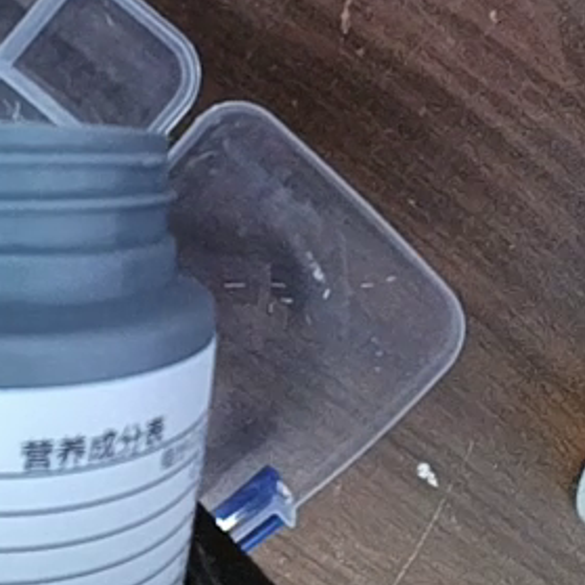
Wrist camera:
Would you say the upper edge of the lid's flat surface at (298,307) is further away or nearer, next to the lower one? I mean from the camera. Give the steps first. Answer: Normal (right, down, forward): (0.20, 0.30, -0.93)
Result: Nearer.
